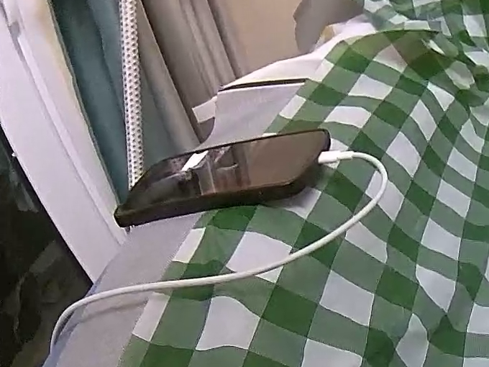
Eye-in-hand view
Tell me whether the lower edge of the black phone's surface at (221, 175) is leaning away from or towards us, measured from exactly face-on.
towards
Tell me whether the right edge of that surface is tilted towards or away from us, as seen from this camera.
towards
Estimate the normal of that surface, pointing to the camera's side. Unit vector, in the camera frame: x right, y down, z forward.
x=-0.32, y=-0.84, z=-0.44
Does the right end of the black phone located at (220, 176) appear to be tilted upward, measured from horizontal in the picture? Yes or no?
yes
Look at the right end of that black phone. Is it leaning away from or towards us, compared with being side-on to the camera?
towards
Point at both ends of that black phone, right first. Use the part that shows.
(331, 155) and (112, 206)
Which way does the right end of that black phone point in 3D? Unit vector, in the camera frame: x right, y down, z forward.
x=0.91, y=-0.14, z=-0.40
